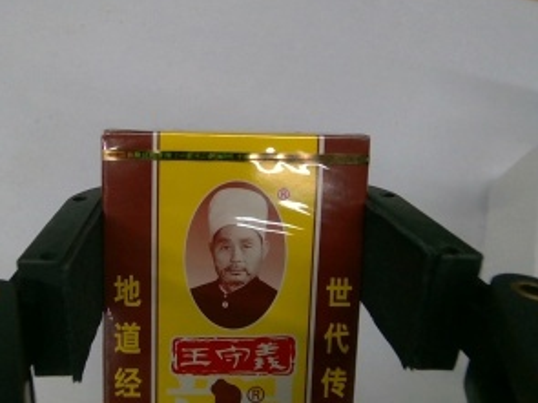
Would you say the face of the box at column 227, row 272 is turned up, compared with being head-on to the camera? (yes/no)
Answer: no
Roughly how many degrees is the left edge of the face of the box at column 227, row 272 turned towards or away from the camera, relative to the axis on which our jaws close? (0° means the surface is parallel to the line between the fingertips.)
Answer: 0°
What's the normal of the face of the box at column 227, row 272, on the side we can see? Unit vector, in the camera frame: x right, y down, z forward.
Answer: (0.18, 0.13, -0.97)
